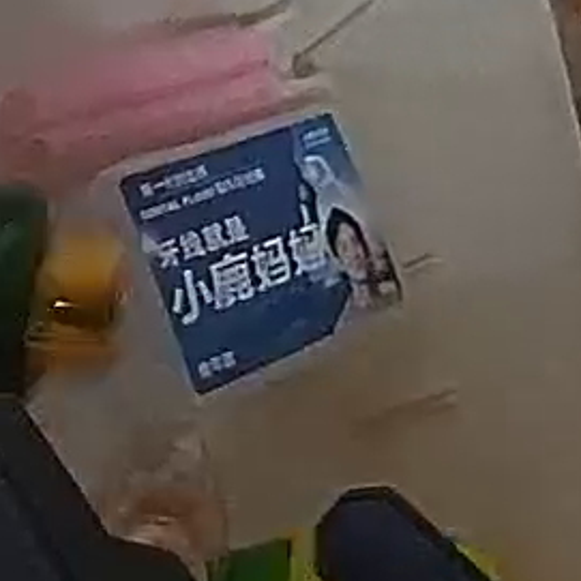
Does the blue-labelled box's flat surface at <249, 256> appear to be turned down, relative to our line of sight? no
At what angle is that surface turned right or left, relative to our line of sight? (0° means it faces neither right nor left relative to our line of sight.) 41 degrees right
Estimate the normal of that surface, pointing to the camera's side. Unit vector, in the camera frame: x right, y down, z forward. x=0.65, y=-0.27, z=-0.71
